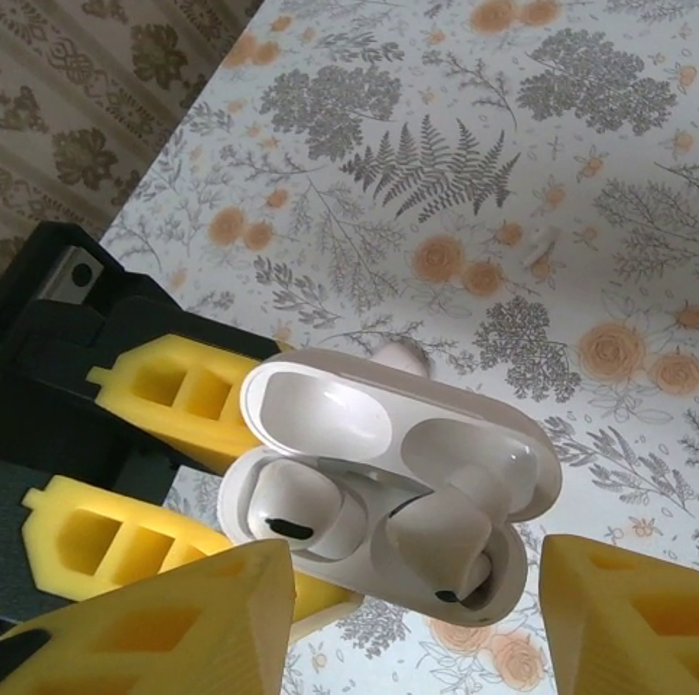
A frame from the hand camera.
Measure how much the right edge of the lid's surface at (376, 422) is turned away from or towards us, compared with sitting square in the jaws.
12 deg towards.
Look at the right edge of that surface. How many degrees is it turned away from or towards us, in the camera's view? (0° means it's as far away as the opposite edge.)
17 deg towards.
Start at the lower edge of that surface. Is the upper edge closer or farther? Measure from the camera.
Closer.
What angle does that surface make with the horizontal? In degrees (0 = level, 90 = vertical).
46 deg.
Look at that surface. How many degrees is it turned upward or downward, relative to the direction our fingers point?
3 deg down.
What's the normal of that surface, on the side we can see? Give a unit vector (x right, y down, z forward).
x=-0.28, y=0.46, z=-0.84
